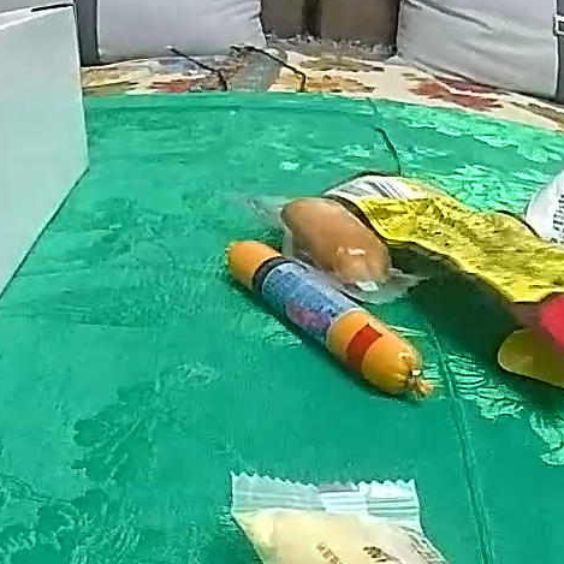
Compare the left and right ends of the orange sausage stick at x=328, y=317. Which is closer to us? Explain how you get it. Ends: left x=230, y=245; right x=421, y=395
Axis, right to left (right, down, forward): x=-0.50, y=-0.40, z=0.77
Result: right
